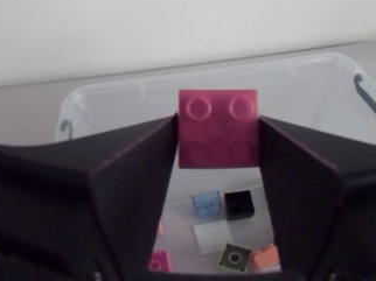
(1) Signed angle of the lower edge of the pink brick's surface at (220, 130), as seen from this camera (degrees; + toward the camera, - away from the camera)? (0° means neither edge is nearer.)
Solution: -8
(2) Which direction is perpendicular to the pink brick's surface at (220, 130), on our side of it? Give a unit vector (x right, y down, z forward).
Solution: x=-0.08, y=0.18, z=-0.98
